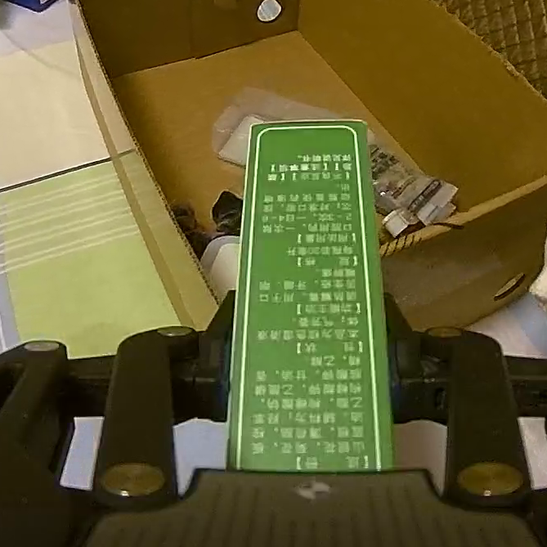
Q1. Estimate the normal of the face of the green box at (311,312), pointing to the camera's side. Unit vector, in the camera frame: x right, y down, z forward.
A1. [-0.08, -0.55, -0.83]

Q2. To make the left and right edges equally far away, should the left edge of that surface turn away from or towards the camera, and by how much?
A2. turn it 2° towards the camera

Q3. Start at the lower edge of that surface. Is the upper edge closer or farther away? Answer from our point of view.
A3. farther away

